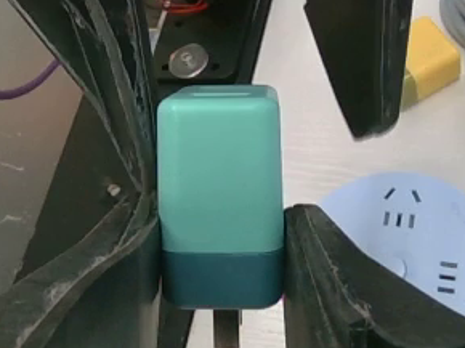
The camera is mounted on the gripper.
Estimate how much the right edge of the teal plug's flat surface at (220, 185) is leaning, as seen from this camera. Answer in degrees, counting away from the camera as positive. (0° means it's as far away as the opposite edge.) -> -5
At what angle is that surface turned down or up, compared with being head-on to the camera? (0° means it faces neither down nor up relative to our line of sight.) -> 8° down
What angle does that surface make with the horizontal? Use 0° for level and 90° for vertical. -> 37°
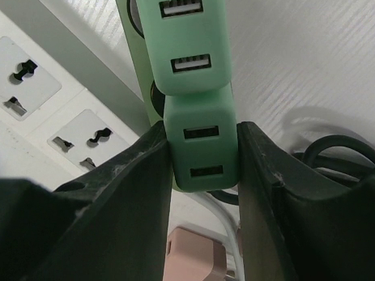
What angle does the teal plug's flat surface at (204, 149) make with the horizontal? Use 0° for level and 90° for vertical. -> 4°
